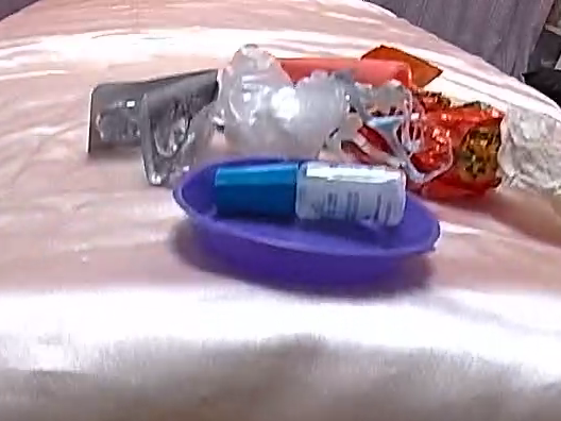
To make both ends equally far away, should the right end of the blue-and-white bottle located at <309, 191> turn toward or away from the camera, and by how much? turn it away from the camera by 3 deg
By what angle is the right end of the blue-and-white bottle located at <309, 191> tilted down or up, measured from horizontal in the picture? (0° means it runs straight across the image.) down by 3 deg
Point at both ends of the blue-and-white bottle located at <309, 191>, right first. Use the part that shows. <406, 200> and <212, 189>
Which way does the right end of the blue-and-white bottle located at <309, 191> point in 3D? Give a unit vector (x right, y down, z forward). [0.99, 0.05, -0.09]
